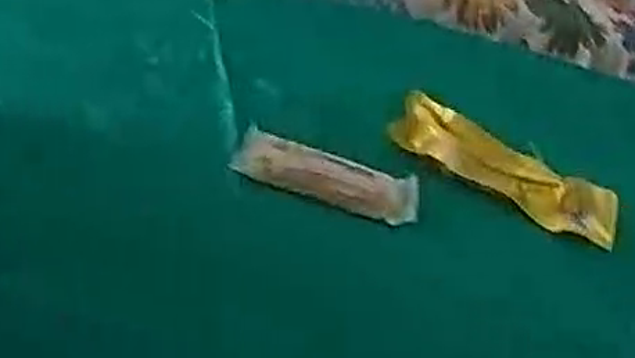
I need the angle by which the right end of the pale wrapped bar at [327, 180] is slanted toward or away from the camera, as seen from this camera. 6° away from the camera
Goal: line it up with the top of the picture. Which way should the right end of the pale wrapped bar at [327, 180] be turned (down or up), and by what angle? turn it 18° up
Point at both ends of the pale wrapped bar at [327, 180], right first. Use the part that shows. [420, 212] and [233, 150]
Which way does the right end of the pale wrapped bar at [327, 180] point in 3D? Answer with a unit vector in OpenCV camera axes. [0.95, 0.30, 0.09]
